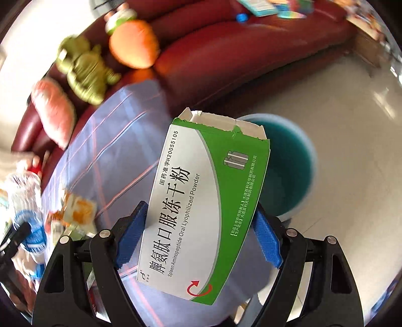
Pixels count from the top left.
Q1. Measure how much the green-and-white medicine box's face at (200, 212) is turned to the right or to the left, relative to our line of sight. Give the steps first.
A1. Normal (right, down, forward): x=-0.15, y=-0.07, z=-0.99
Result: To the left by 9°.

